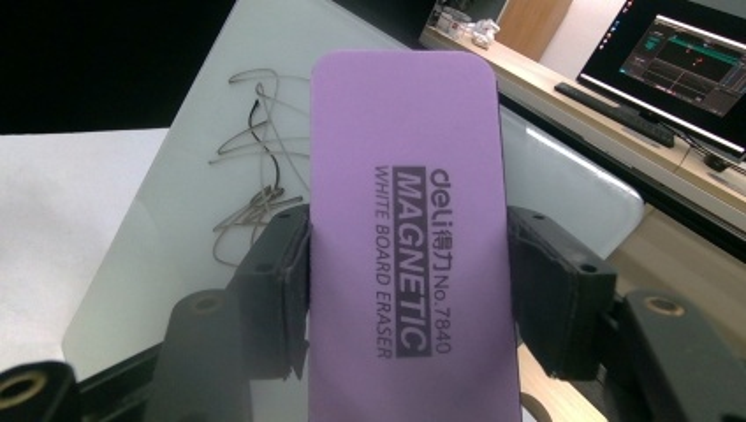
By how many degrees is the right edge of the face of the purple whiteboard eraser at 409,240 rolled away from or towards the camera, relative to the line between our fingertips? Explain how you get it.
Normal (right, down, forward): (-0.02, -0.11, -0.99)
Line between the fingertips: (1.00, 0.01, 0.01)
Result: towards by 2°
